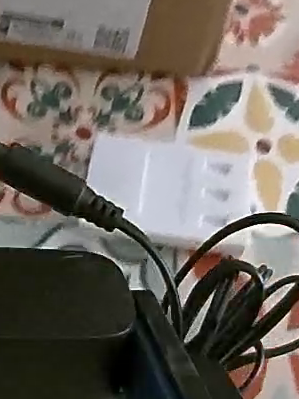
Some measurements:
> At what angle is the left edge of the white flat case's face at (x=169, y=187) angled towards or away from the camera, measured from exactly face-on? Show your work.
Normal (right, down, forward): [0.13, -0.50, -0.86]
Result: Towards by 10°.
